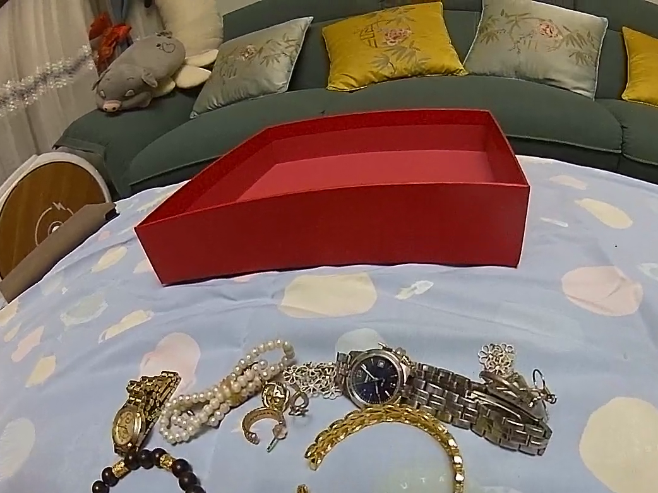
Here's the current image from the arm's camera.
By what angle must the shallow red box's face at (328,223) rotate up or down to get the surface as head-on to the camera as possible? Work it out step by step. Normal (right, down, forward): x=-0.23, y=0.52, z=-0.82
Result: Turn it up by 29°.
